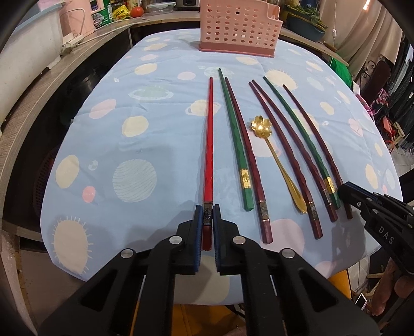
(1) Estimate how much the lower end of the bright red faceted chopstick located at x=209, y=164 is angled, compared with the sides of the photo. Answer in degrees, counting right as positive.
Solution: -2
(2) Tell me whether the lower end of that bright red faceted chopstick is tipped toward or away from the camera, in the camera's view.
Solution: Toward the camera.
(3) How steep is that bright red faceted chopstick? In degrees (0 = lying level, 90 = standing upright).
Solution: 3°.
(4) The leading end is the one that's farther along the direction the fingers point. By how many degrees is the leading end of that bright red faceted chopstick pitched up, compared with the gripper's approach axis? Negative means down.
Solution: 45
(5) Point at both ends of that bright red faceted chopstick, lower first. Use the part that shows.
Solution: x=206, y=251 and x=211, y=77
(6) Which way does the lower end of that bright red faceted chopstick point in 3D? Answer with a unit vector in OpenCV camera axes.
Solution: (-0.03, 0.87, -0.49)
